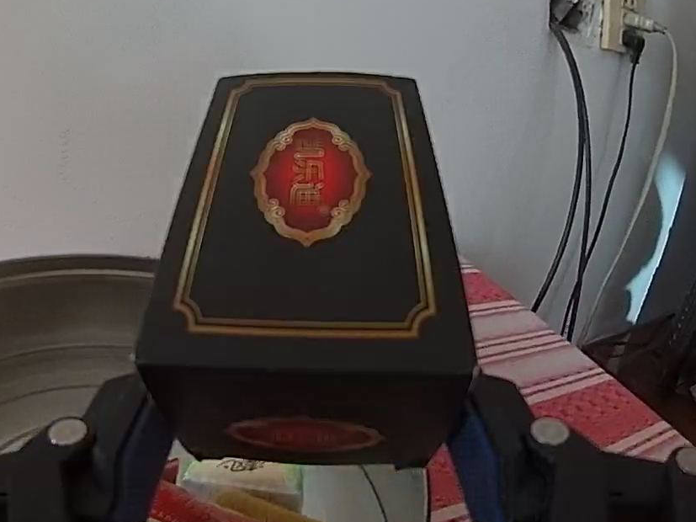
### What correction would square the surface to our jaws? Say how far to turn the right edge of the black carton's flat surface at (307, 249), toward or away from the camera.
0 deg

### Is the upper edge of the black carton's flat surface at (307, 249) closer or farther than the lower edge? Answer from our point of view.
farther

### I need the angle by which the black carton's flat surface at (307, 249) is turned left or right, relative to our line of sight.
0 deg

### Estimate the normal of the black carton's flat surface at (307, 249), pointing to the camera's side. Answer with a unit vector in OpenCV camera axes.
x=0.06, y=-0.57, z=-0.82

